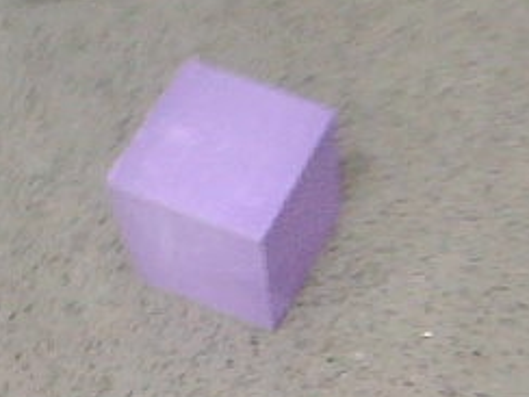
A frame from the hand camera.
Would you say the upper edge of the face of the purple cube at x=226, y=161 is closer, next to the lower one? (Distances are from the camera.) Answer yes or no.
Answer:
No.
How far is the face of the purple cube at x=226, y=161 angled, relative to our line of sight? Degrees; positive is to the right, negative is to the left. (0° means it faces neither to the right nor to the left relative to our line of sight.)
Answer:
-7
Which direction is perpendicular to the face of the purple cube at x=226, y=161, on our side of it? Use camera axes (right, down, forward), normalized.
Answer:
(-0.07, -0.59, -0.80)
